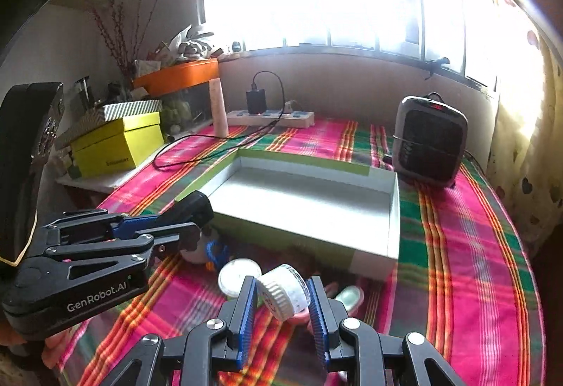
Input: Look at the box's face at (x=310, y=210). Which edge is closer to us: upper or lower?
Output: Lower
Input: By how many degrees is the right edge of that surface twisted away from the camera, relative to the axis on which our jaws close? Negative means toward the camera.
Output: -4
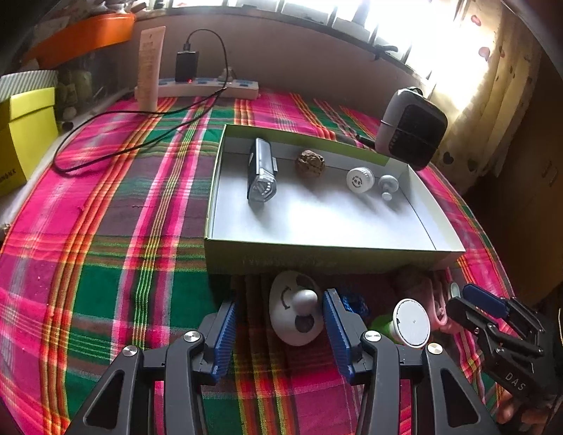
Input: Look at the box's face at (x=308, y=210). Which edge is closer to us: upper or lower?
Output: Lower
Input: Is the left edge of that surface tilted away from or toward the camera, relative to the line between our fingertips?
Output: Toward
